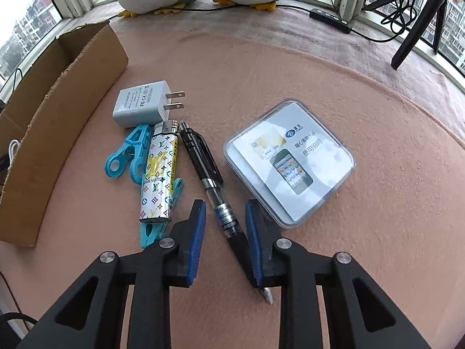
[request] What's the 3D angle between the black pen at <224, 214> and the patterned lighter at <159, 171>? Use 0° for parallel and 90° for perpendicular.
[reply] 24 degrees
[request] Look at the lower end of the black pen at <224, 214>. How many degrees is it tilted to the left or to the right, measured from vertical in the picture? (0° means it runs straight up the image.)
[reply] right by 23 degrees
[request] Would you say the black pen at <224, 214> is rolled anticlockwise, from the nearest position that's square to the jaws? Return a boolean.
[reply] true
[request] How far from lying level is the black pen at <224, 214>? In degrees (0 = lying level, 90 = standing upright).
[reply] 5 degrees
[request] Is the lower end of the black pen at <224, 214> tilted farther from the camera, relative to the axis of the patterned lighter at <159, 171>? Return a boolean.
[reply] true
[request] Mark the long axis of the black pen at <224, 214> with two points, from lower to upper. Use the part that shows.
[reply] <265, 307> and <187, 118>
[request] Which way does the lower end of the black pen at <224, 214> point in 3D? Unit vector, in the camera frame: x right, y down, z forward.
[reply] x=0.39, y=0.89, z=-0.22
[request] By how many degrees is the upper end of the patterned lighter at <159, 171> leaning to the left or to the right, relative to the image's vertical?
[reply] right by 7 degrees
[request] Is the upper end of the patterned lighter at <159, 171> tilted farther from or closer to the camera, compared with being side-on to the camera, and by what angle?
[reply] farther by 32 degrees
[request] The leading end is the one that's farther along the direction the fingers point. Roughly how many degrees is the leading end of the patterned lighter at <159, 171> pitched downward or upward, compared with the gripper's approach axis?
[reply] up by 40 degrees
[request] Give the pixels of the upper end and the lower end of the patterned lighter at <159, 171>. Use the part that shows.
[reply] <168, 118> and <154, 224>
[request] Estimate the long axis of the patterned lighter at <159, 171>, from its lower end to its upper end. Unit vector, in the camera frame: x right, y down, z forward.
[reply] x=-0.08, y=-0.87, z=0.49
